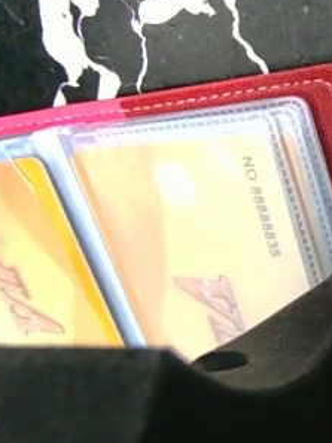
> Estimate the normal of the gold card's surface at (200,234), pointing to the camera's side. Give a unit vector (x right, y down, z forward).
x=-0.49, y=0.42, z=-0.77
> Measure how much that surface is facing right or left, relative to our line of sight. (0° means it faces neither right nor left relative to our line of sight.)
Left by 30°
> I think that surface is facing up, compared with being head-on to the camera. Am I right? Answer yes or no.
No
